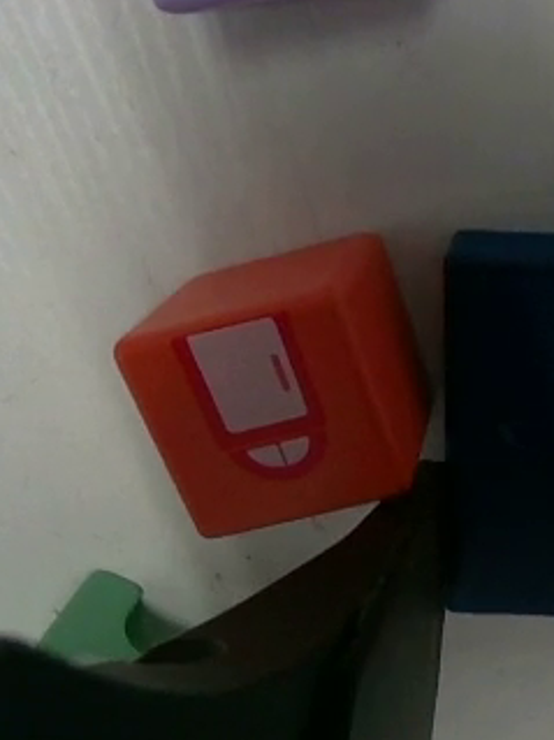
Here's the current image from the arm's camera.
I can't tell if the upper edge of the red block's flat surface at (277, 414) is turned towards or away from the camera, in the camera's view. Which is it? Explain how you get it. Normal (right, down, forward): (-0.26, 0.35, -0.90)
Result: Towards.
